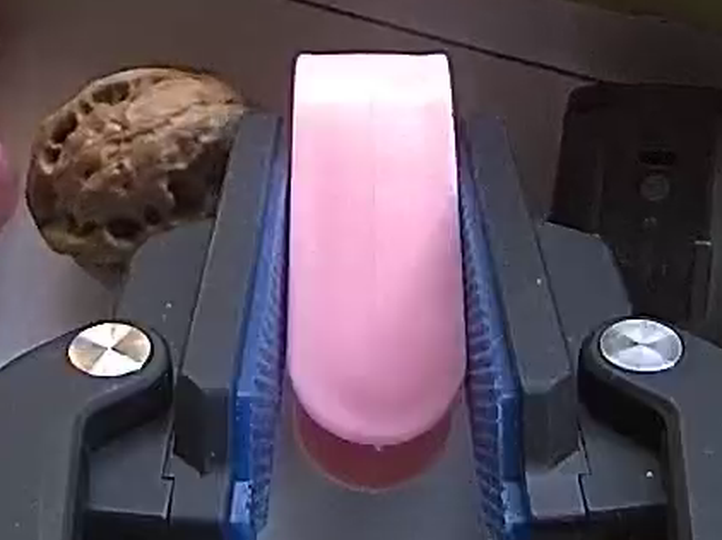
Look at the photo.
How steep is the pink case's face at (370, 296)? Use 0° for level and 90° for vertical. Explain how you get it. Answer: Normal (right, down, forward): [-0.11, -0.23, -0.97]
Up: [-0.10, -0.27, -0.96]
Result: 3 degrees
